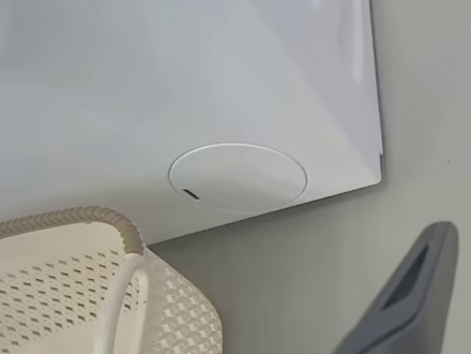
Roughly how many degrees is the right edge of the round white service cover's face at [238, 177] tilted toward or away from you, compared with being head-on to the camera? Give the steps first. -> Normal (right, down, forward): [-0.05, 0.83, -0.56]
Result: Toward me by 4 deg
